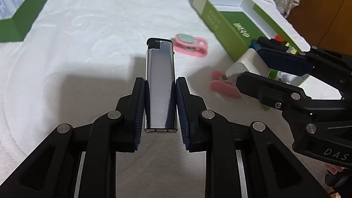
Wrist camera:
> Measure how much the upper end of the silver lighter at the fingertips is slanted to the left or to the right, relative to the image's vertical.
1 degree left
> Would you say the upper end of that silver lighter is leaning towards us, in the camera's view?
no
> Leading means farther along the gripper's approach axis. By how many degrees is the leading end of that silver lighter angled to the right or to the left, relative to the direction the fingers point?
0 degrees
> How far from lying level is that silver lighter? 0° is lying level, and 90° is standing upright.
5 degrees
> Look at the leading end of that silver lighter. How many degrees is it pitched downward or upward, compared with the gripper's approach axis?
32 degrees up
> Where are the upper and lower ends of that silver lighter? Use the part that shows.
(160, 37) and (161, 133)
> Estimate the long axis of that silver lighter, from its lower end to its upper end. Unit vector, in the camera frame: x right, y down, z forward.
(-0.06, -0.93, 0.37)
